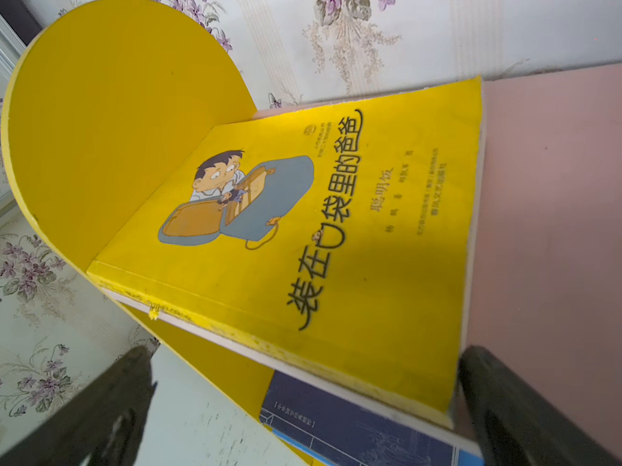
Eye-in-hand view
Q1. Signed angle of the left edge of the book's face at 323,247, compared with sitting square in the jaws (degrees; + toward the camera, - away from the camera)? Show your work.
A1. Normal (right, down, forward): x=-0.37, y=-0.58, z=-0.72
Line between the fingertips: x=1.00, y=-0.01, z=0.03
Result: -23

